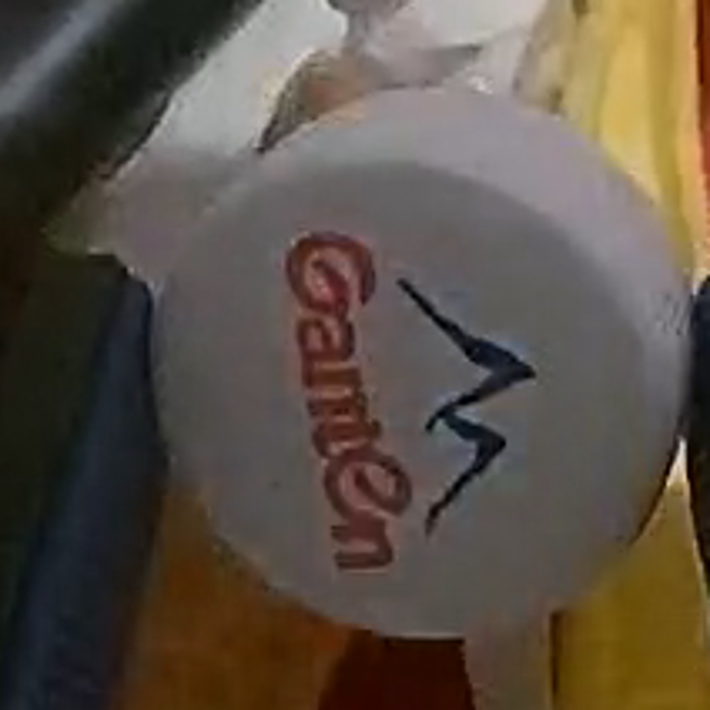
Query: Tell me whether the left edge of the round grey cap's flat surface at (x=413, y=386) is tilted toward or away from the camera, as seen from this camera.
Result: Away
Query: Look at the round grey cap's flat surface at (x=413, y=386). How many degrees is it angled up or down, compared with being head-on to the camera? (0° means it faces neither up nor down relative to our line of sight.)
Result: Down by 24 degrees
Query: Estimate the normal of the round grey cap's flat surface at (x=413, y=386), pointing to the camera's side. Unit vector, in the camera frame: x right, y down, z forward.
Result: [-0.19, 0.39, -0.90]
